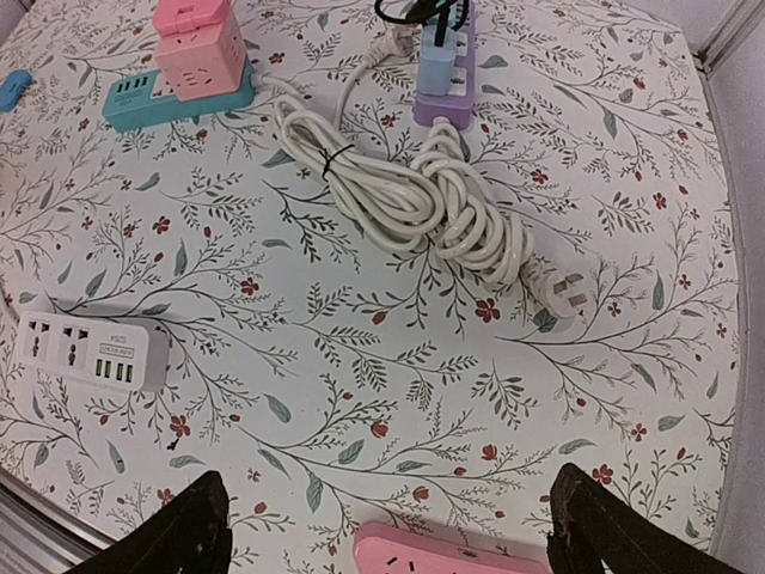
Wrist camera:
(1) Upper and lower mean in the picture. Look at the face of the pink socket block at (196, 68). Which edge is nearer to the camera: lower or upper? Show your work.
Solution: Normal (right, down, forward): [0.07, 0.95, -0.31]
Result: upper
